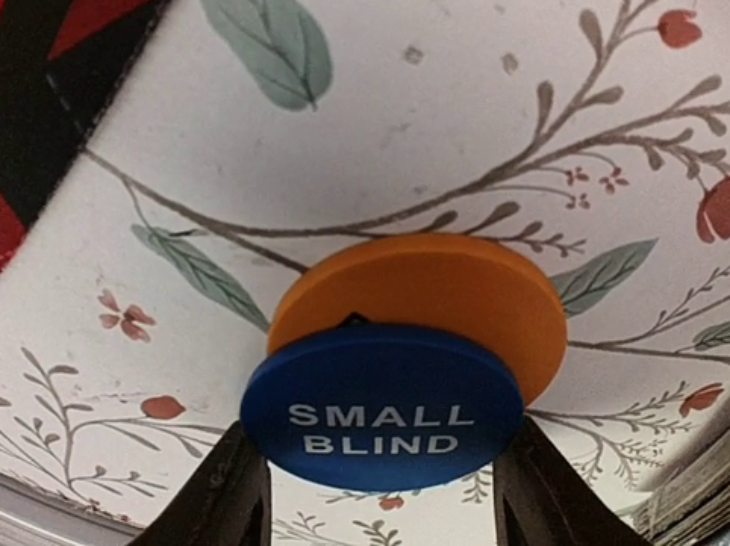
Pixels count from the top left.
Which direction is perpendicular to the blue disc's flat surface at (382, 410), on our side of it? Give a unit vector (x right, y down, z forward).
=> (-0.02, 0.61, -0.79)
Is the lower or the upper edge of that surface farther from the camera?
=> lower
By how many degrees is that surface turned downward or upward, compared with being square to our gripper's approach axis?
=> down by 2 degrees
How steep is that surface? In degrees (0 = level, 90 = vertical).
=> 2 degrees
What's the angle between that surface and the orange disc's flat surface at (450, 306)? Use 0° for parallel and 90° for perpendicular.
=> 1 degree
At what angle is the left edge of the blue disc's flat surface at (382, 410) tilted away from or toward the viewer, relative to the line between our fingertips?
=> 0 degrees
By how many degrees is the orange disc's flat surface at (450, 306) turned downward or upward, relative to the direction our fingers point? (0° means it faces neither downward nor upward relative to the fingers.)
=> down by 1 degree
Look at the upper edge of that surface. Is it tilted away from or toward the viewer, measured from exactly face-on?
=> toward
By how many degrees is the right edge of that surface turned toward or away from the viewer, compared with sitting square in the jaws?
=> 0 degrees
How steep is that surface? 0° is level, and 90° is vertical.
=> 3 degrees
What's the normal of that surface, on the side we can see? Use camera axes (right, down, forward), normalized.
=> (-0.01, 0.59, -0.81)
